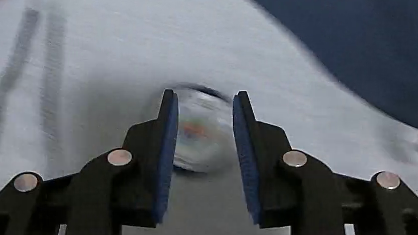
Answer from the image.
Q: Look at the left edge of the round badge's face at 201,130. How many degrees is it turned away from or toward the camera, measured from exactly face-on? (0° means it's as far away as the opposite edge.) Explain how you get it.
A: Normal (right, down, forward): x=-0.07, y=-0.22, z=-0.97
Result: Away from the camera by 5°
